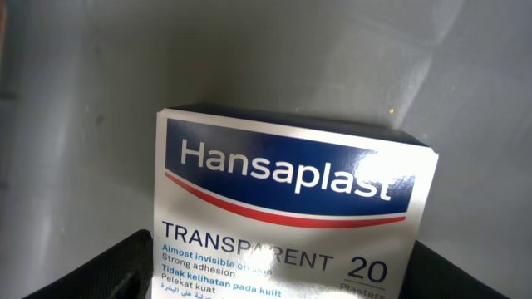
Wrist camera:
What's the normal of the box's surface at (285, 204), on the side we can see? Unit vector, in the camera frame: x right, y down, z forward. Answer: [-0.13, 0.21, -0.97]
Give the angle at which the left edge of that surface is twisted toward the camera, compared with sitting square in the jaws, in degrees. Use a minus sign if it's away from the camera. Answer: -7
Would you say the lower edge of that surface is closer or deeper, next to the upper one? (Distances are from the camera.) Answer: Deeper.
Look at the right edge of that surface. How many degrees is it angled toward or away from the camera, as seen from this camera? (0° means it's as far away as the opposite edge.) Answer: 4° toward.
